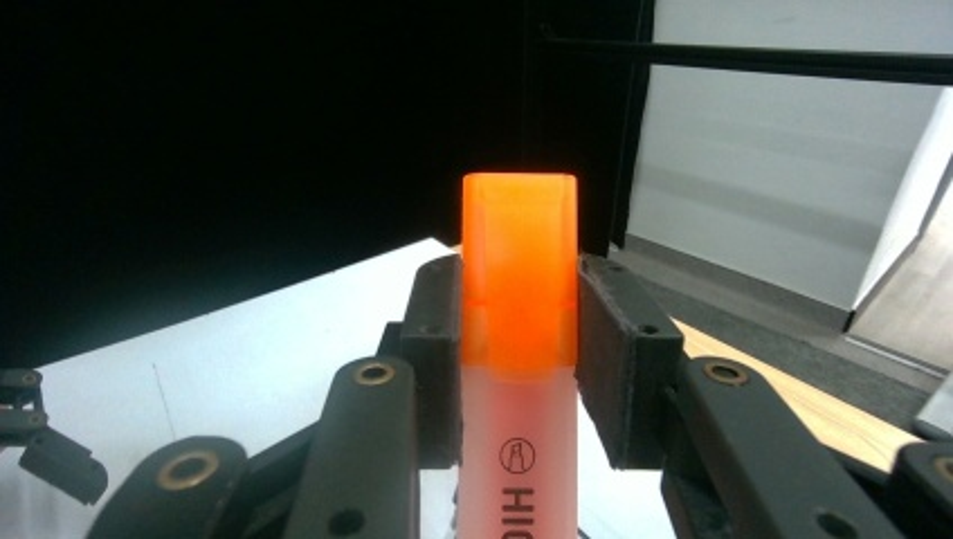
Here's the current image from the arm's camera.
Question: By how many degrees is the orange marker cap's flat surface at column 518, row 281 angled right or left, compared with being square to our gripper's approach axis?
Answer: 0°

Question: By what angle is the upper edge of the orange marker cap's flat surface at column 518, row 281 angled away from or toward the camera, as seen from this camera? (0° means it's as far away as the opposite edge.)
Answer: 1° away from the camera

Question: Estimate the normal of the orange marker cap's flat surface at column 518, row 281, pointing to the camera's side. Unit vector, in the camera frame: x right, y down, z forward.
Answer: x=0.01, y=-0.04, z=-1.00

